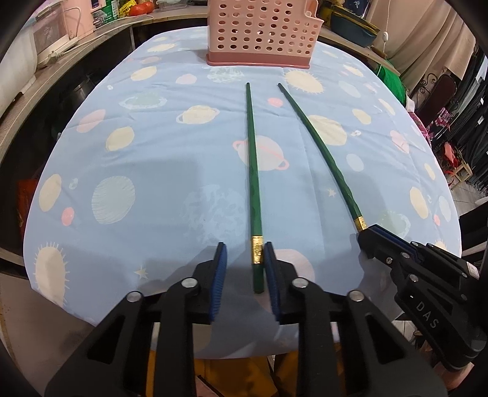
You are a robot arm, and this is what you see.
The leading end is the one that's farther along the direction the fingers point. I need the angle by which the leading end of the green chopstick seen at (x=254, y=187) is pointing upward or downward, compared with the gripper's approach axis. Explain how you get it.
Ends: upper (x=247, y=82); lower (x=258, y=293)
Axis, lower to upper (right, down, forward): (-0.02, -0.90, 0.44)
Fingers: (-0.01, -0.27, 0.96)
Result: up by 49°
